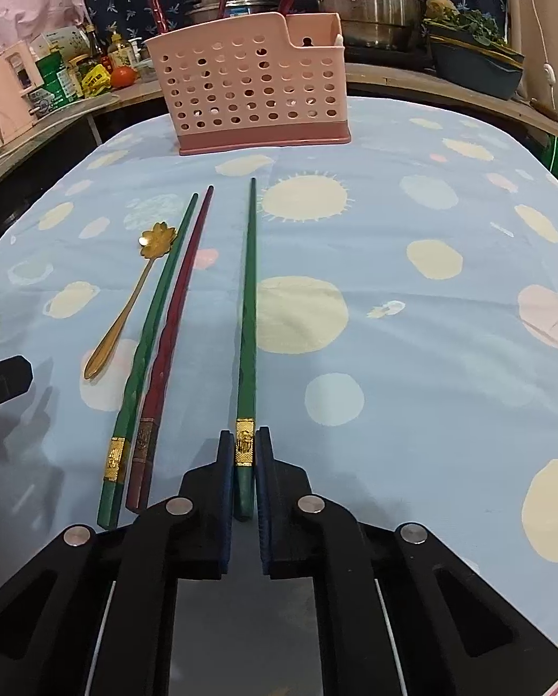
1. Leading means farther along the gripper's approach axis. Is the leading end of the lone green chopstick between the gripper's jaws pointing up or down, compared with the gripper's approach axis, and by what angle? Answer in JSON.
{"direction": "up", "degrees": 40}
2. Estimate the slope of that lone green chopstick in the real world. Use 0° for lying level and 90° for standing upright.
2 deg
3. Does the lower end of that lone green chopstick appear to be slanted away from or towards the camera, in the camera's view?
towards
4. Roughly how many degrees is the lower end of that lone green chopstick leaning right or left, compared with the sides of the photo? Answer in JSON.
{"direction": "left", "degrees": 2}
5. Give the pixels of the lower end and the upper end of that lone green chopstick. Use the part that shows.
242,521 and 253,178
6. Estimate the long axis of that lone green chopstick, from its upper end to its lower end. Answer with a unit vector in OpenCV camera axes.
[0.03, 0.80, -0.60]
